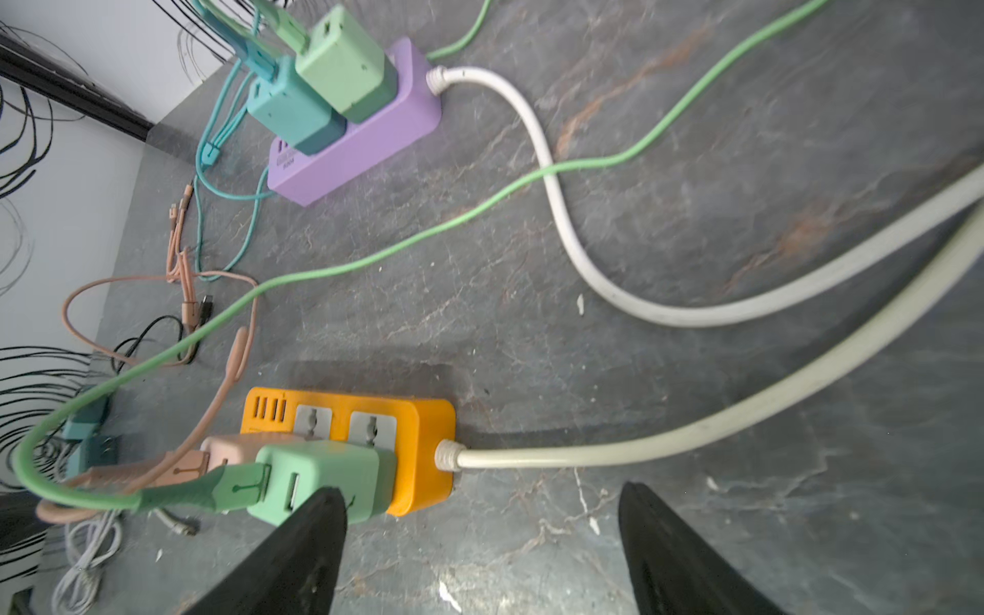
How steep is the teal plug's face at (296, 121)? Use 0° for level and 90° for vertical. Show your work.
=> Normal (right, down, forward): (0.11, 0.93, -0.35)
Up: (-0.47, -0.20, -0.86)
Result: 86°
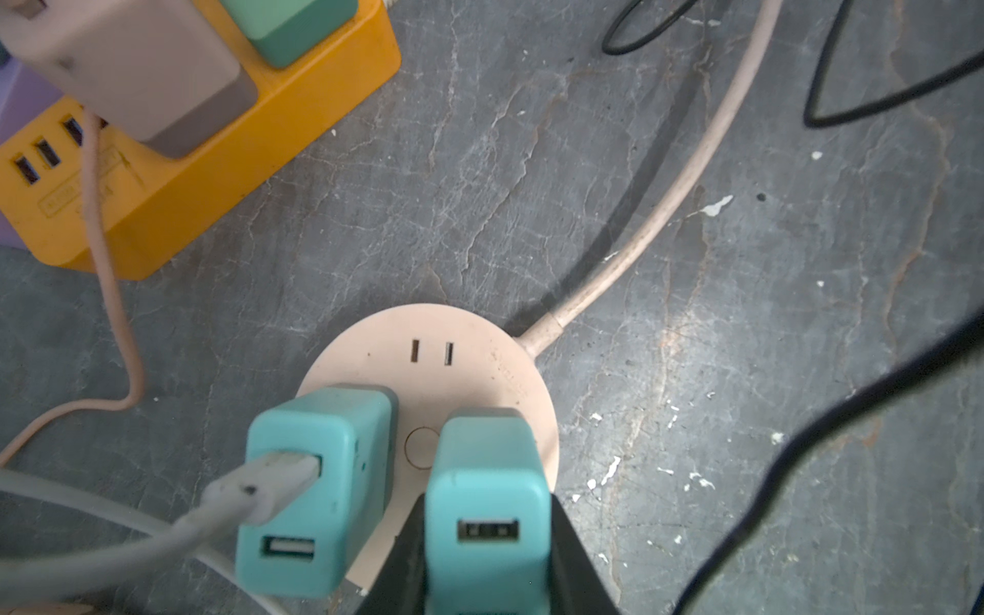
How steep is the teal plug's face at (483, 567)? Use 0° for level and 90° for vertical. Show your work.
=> Normal (right, down, forward): (0.04, 0.02, -1.00)
Up: (0.03, -0.07, -1.00)
Result: 5°
